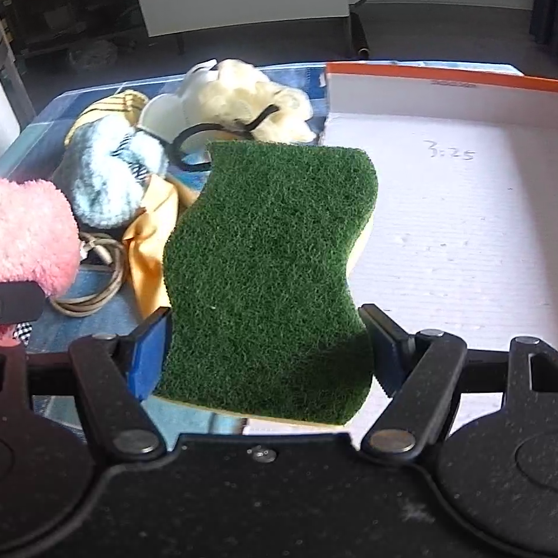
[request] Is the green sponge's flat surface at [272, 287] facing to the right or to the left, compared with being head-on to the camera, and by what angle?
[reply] left by 6 deg
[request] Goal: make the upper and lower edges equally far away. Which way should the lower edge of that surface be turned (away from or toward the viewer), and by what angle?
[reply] turn it away from the viewer by 20 deg
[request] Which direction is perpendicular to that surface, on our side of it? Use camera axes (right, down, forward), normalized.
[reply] (-0.09, -0.36, -0.93)
